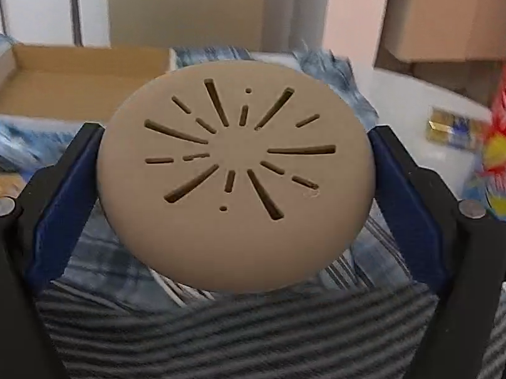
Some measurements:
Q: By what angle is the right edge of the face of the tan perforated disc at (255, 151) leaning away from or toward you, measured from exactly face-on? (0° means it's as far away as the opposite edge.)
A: Away from me by 5°
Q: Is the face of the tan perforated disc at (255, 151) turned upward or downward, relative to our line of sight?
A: Upward
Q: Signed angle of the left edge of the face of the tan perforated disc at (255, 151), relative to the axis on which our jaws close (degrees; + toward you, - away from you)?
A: 1
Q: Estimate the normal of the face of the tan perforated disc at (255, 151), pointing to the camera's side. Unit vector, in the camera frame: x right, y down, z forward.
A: x=0.06, y=-0.50, z=-0.86
